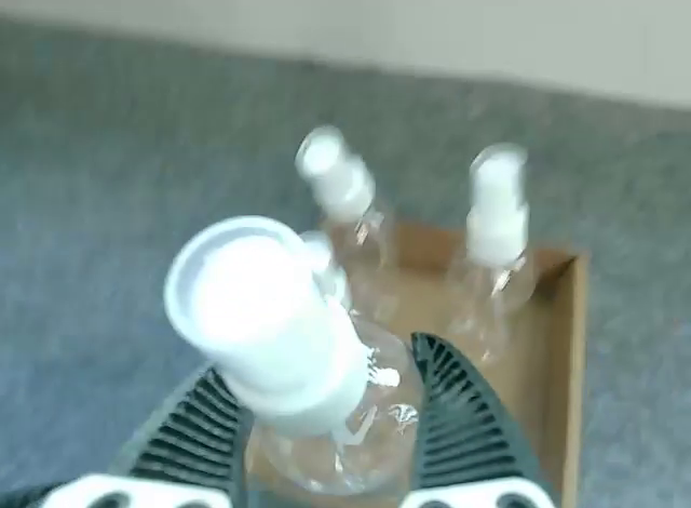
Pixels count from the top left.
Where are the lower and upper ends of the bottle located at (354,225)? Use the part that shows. (390,321) and (318,127)
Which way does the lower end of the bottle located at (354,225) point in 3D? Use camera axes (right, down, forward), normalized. x=0.21, y=0.48, z=0.85
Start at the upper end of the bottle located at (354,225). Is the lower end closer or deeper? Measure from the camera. Deeper
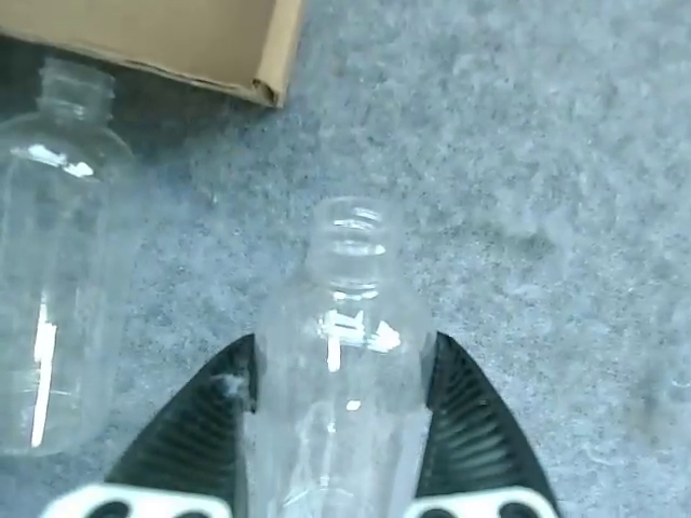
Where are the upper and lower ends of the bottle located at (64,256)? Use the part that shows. (67,61) and (62,452)
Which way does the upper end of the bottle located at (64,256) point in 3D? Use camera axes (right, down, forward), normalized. x=0.11, y=-0.98, z=-0.17
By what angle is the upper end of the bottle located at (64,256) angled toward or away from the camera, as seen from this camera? Toward the camera by 13°
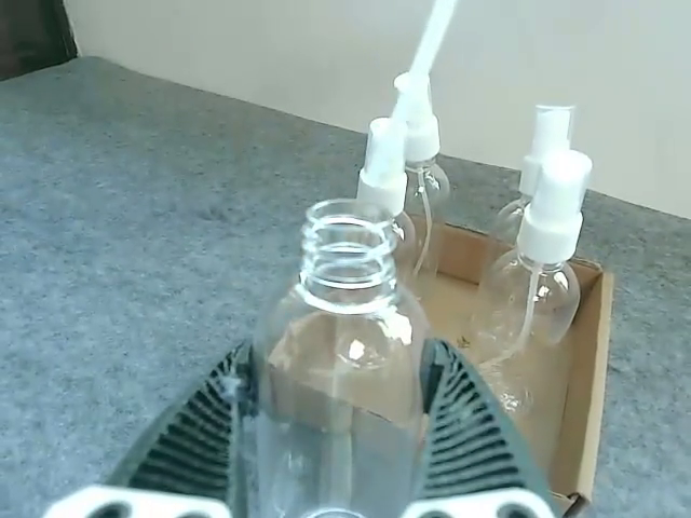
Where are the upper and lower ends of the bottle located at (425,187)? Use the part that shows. (420,71) and (430,296)
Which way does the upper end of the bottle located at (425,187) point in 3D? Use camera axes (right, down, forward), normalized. x=-0.14, y=-0.75, z=-0.65
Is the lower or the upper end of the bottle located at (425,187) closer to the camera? The upper end
